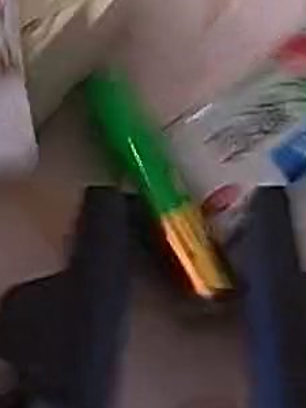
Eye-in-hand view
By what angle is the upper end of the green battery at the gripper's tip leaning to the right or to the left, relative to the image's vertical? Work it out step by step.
Ends: upper column 96, row 71; lower column 221, row 298
Result: Left by 29 degrees.
